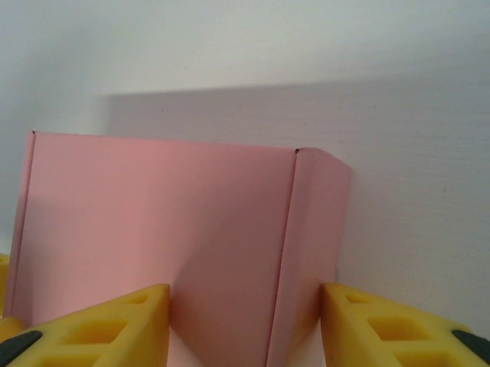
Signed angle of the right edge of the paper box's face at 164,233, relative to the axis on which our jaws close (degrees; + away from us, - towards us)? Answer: -29
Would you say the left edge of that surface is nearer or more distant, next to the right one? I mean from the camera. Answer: more distant
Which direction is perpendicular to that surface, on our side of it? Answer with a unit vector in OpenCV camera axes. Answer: x=-0.50, y=-0.06, z=-0.86
